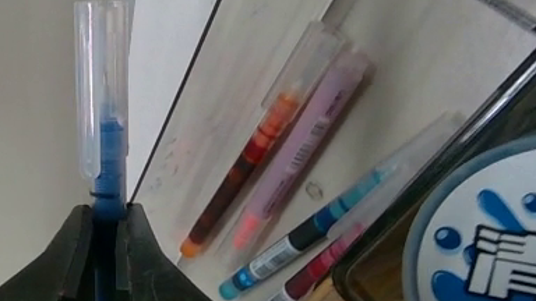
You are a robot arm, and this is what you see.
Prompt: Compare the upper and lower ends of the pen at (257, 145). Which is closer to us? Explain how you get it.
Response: Ends: upper (331, 27); lower (185, 257)
Axis, lower to upper (right, down, forward): [0.45, -0.70, -0.55]
Result: the upper end

